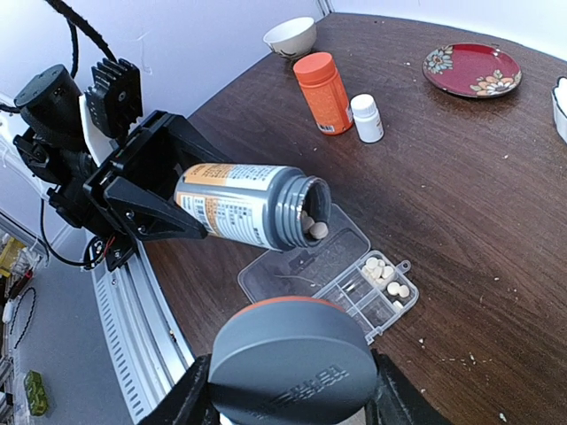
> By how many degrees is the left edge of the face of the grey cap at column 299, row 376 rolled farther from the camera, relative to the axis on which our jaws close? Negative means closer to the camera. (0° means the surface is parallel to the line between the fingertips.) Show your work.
Normal (right, down, forward): (0.05, 0.27, -0.96)
Line between the fingertips: (1.00, -0.02, -0.03)
Result: -4
